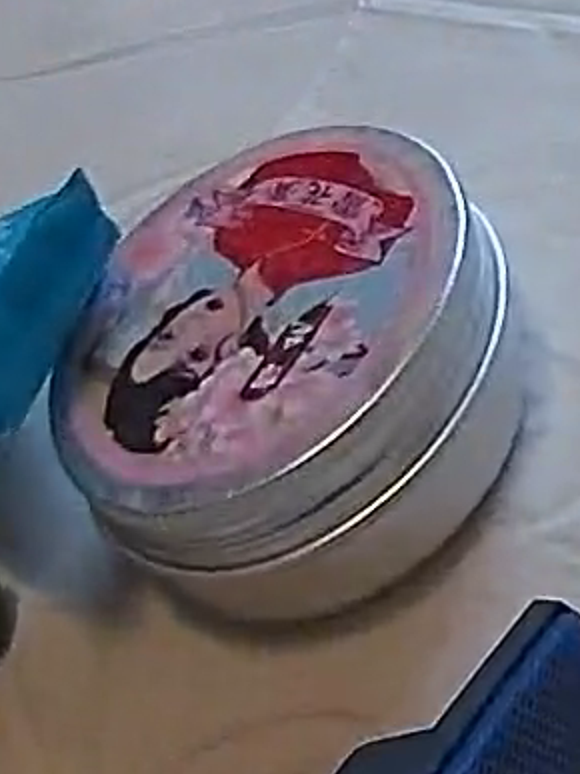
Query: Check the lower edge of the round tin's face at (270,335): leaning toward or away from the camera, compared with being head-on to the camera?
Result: Toward.
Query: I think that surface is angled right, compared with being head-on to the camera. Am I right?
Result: No.
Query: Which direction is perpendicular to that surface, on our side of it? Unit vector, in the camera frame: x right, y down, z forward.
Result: (-0.47, -0.60, -0.64)
